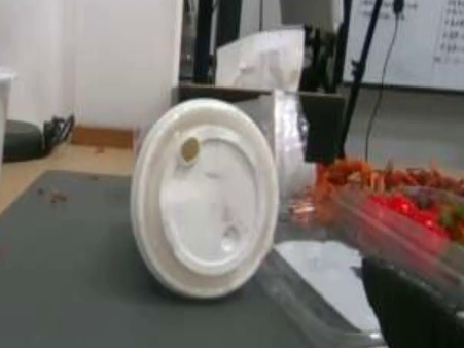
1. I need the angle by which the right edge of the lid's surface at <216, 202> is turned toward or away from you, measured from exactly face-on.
19° away from me
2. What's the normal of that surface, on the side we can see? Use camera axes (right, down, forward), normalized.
(0.34, -0.01, -0.94)
